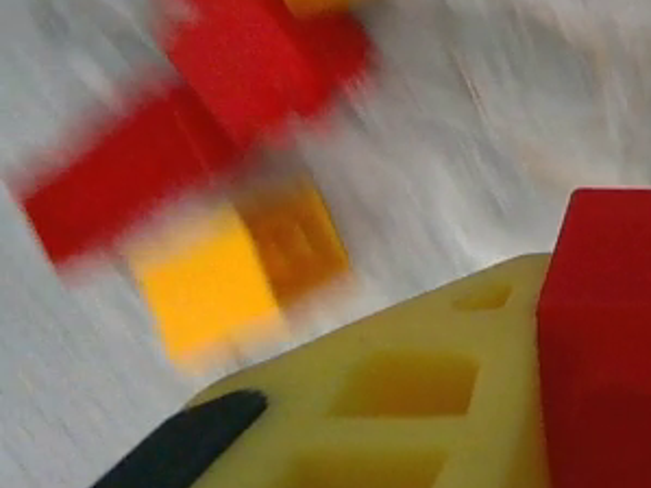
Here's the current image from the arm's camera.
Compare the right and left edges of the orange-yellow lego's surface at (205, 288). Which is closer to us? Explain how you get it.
Normal (right, down, forward): [-0.60, 0.24, -0.76]
Result: right
